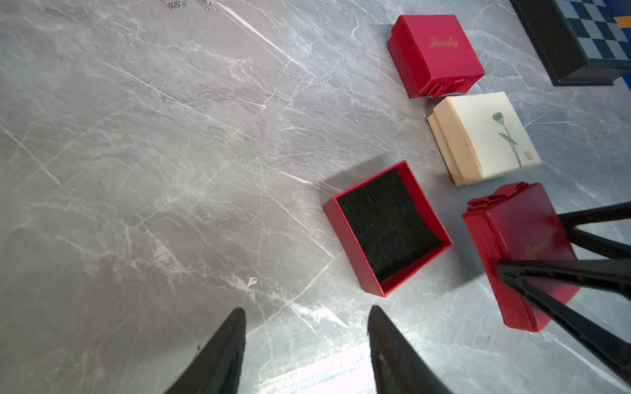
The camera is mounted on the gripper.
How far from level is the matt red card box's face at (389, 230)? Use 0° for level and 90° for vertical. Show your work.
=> Normal (right, down, forward): [0.22, -0.25, -0.94]
Up: [0.26, -0.26, -0.93]
Result: 2°
